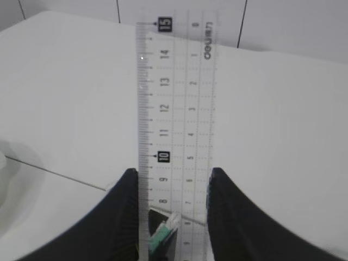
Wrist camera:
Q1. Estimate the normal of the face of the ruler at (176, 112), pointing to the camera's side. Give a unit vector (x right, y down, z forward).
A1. (0.00, 0.25, -0.97)

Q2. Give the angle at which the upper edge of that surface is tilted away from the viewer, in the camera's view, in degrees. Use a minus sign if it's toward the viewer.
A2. -11

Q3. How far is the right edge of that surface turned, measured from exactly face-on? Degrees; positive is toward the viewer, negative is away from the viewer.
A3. -1

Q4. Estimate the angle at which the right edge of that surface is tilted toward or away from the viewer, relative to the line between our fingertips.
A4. 1° toward the viewer

